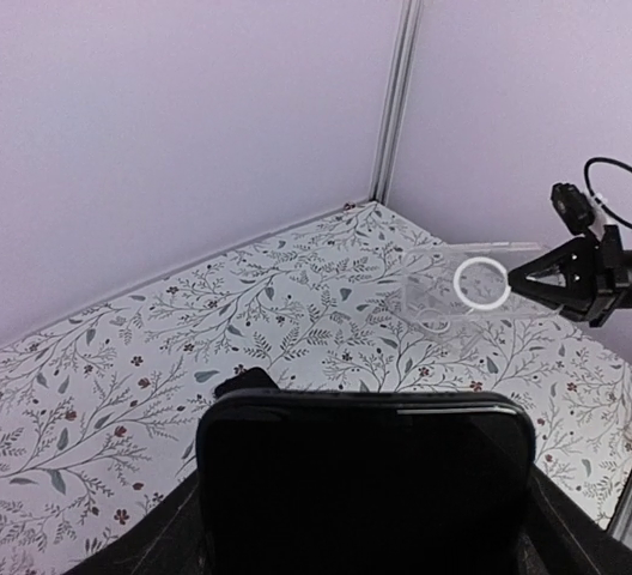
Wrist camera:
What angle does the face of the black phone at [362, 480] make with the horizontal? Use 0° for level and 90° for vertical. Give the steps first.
Normal (right, down, forward): x=-0.10, y=0.00, z=-0.99
Up: x=0.07, y=-0.77, z=-0.64
Result: 51 degrees

